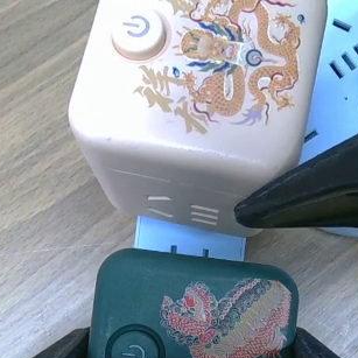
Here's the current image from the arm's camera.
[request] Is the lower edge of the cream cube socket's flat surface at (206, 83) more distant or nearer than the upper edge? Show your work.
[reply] Normal (right, down, forward): (0.01, -0.28, -0.96)
Result: nearer
